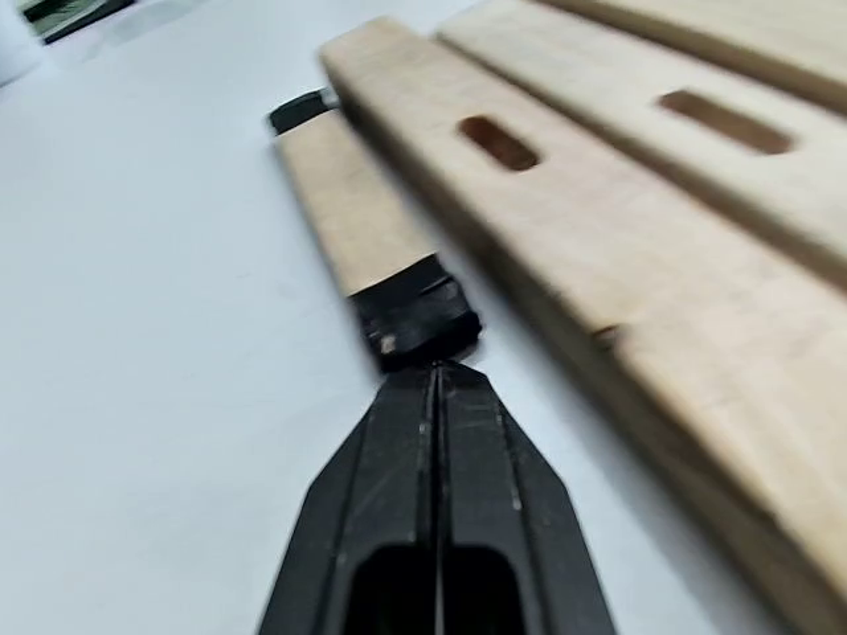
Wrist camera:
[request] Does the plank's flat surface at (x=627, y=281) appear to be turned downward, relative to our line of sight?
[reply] No.
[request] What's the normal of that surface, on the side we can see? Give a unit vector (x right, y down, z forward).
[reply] (-0.22, -0.58, -0.79)
